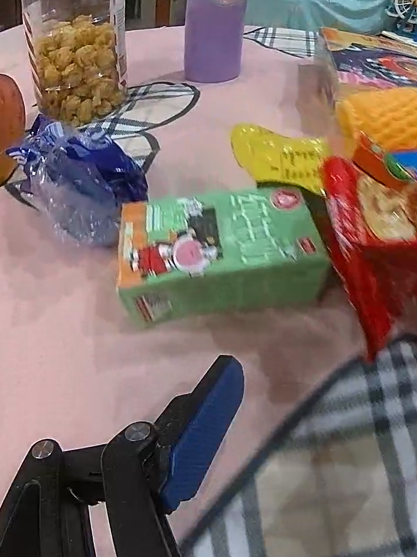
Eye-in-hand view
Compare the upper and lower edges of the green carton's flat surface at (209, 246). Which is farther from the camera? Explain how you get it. Normal (right, down, forward): x=-0.07, y=-0.60, z=-0.80
Result: upper
